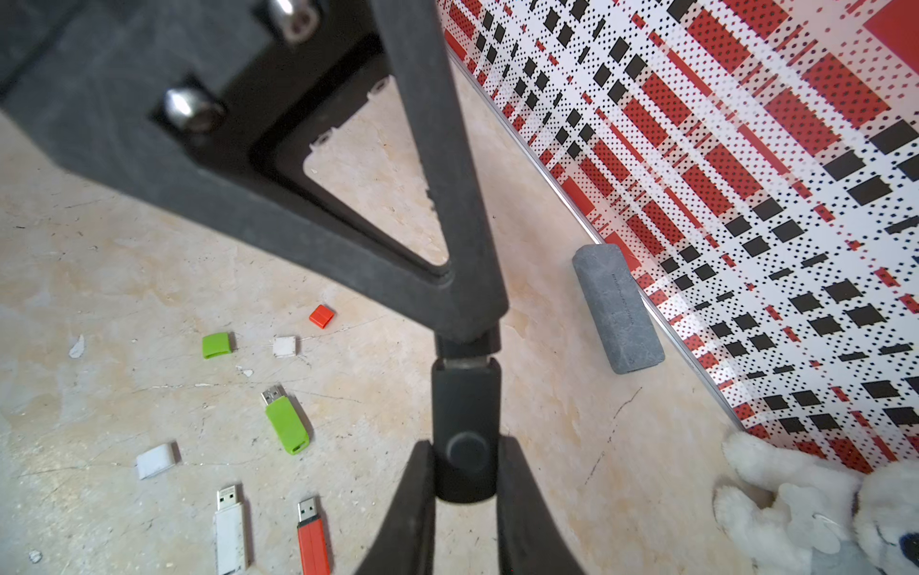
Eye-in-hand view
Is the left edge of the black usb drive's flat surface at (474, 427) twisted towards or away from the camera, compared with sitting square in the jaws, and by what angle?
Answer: towards by 3 degrees
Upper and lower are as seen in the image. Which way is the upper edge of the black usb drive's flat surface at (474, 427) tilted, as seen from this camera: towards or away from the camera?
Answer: towards
